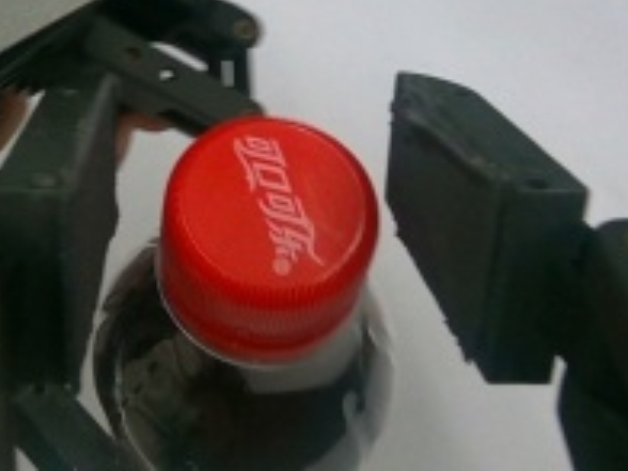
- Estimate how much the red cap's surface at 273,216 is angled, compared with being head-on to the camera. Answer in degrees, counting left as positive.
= -7
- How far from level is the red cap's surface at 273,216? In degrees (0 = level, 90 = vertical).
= 5 deg
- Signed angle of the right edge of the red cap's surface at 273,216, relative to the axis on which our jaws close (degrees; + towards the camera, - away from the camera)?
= -1
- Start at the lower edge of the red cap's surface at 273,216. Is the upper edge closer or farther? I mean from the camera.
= farther
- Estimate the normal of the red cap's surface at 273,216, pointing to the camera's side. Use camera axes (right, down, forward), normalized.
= x=0.15, y=-0.50, z=-0.85
